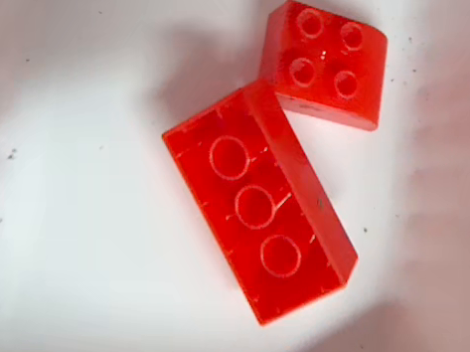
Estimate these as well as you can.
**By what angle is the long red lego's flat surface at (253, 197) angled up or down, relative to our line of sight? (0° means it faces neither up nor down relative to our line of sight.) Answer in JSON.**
{"direction": "up", "degrees": 2}

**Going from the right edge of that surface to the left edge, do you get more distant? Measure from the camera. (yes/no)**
yes

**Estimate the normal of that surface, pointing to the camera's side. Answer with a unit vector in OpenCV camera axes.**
[-0.17, -0.07, -0.98]

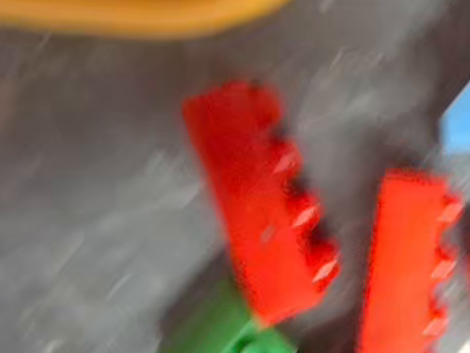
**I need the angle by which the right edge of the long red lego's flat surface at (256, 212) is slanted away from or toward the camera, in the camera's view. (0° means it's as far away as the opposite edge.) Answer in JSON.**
{"direction": "toward", "degrees": 10}

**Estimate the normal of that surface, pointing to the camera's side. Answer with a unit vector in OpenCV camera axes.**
[-0.21, 0.05, -0.98]

